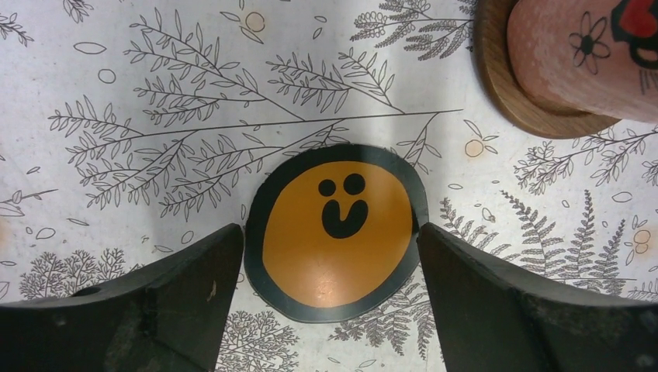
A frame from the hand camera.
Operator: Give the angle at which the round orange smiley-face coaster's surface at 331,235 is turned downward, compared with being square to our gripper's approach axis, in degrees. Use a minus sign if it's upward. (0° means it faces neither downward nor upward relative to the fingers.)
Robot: -36
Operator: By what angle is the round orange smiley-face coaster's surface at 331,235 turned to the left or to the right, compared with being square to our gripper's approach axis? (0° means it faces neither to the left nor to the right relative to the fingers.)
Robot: right by 6°
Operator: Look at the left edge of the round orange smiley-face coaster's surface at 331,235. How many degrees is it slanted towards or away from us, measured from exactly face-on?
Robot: towards by 5°
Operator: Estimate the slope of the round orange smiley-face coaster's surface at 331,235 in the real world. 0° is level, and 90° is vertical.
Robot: 0°
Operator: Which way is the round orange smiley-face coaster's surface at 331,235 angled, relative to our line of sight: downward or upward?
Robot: down
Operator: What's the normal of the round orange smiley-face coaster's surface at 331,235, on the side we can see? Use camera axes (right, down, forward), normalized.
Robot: x=0.07, y=0.23, z=-0.97
